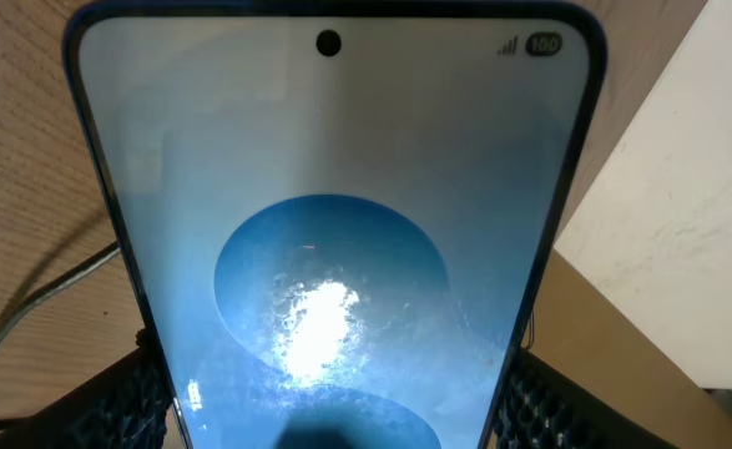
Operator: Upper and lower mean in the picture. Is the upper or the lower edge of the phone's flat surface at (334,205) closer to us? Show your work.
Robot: Normal (right, down, forward): x=0.03, y=0.46, z=-0.89
Result: Upper.
